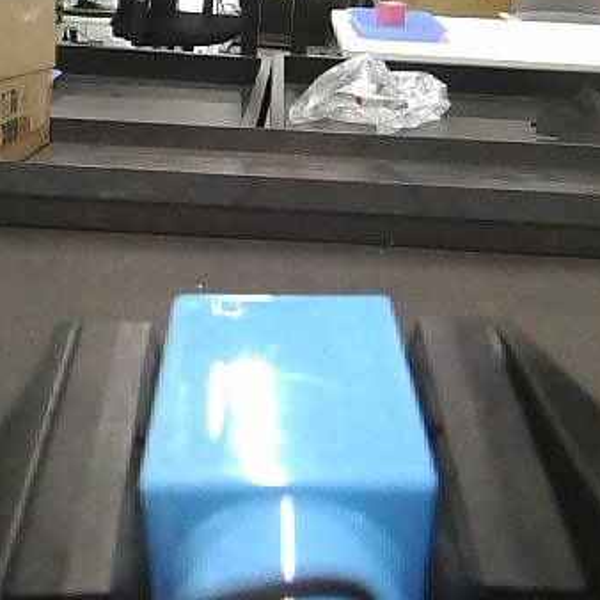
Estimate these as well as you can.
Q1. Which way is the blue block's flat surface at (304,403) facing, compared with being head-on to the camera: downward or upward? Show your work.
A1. Normal (right, down, forward): x=0.03, y=-0.82, z=-0.57
Result: up

